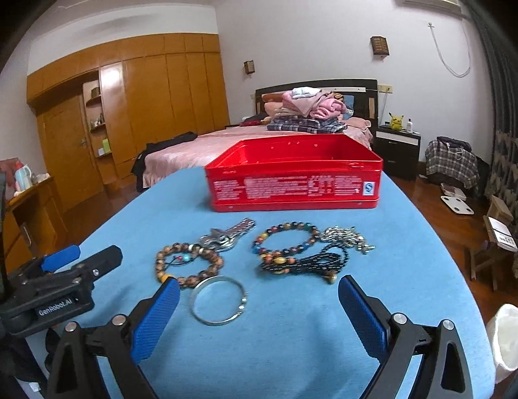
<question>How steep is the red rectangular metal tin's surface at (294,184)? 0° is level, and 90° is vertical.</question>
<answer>89°.</answer>
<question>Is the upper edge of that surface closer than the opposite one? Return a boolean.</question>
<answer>True</answer>
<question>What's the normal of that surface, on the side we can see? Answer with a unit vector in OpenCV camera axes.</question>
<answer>(-0.16, 0.43, -0.89)</answer>
